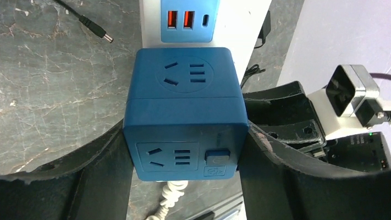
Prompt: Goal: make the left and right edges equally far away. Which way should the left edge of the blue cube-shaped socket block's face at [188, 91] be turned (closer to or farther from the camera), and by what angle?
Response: turn it farther from the camera by 3°

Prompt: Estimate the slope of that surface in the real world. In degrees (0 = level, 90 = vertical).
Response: 75°

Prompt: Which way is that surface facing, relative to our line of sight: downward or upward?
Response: up

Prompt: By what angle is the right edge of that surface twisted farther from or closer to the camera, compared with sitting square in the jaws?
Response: farther by 2°

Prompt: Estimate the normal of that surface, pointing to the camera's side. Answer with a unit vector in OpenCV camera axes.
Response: (0.06, -0.64, -0.76)

